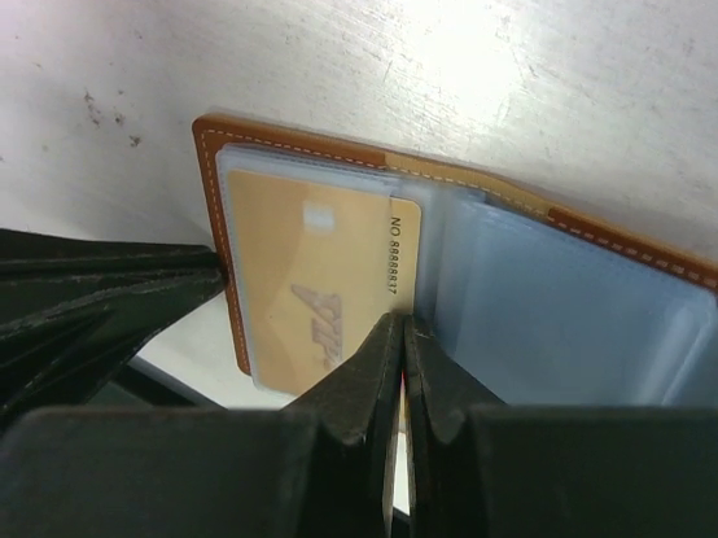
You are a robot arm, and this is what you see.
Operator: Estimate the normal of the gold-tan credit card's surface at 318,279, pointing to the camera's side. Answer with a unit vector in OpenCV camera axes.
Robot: [-0.39, 0.50, -0.77]
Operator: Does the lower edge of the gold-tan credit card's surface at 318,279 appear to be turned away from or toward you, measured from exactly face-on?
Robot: Away from me.
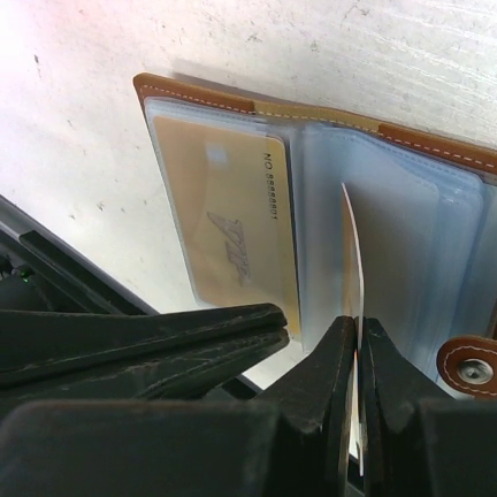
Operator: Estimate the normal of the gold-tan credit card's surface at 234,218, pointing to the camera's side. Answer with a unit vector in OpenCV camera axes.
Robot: [-0.57, 0.52, -0.63]
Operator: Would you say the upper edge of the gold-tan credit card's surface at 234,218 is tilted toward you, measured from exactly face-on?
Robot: Yes.
